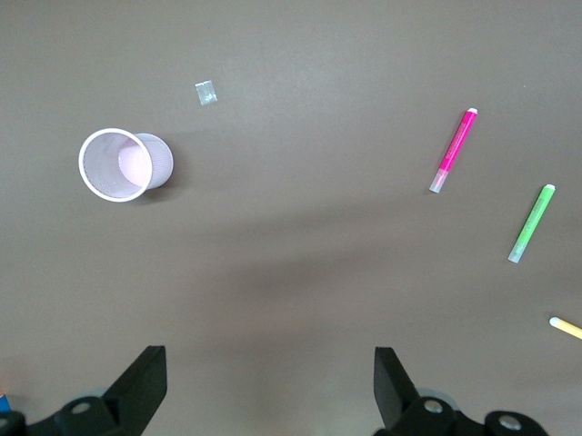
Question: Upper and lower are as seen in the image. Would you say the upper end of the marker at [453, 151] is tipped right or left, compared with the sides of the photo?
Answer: Right

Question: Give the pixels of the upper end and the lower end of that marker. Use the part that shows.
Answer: [474, 108] and [433, 191]

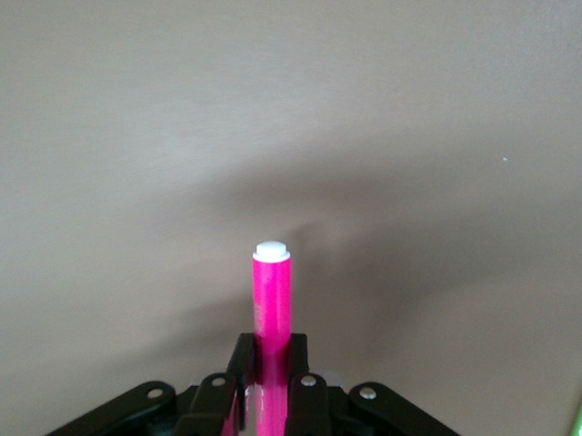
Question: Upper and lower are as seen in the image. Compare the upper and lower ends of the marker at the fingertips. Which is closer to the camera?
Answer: The upper end

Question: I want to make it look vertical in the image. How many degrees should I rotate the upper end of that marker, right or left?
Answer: 0°

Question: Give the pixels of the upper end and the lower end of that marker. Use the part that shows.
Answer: [272, 241] and [271, 435]

